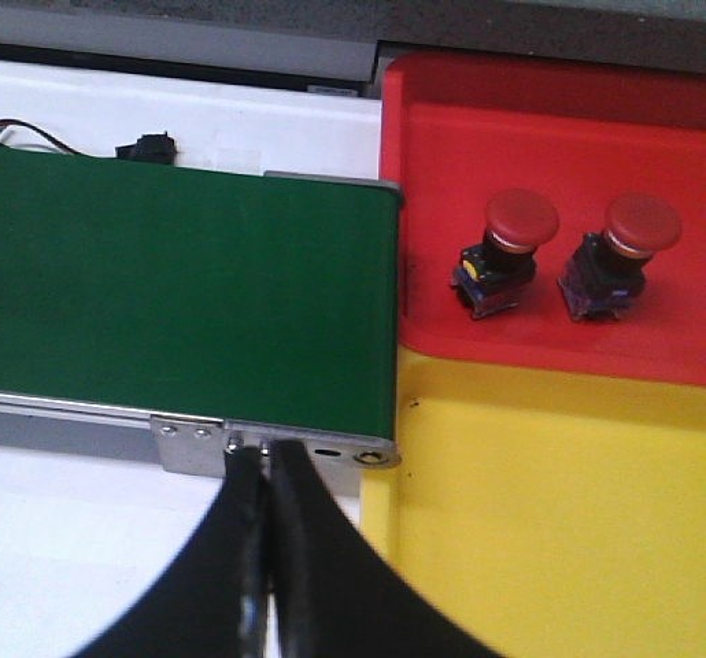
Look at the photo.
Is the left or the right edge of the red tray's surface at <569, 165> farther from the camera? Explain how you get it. Normal (right, down, forward): x=0.13, y=-0.53, z=-0.84
Result: right
